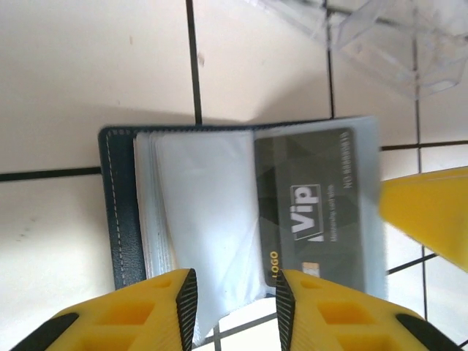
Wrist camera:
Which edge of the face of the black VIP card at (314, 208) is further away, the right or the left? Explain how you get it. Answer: Normal (right, down, forward): x=-0.55, y=0.07, z=-0.83
Result: left
